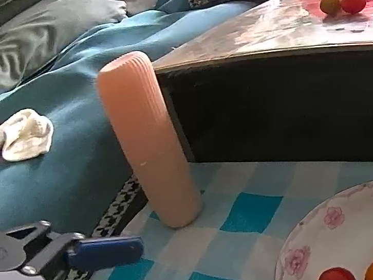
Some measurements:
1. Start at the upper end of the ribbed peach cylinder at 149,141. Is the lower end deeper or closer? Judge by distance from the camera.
Deeper.
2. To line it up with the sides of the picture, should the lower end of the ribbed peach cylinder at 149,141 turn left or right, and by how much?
Turn it 22° left.
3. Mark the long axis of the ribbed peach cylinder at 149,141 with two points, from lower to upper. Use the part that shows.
186,224 and 120,56
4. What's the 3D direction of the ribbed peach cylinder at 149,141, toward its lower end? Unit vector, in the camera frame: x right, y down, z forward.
(0.34, 0.85, 0.41)
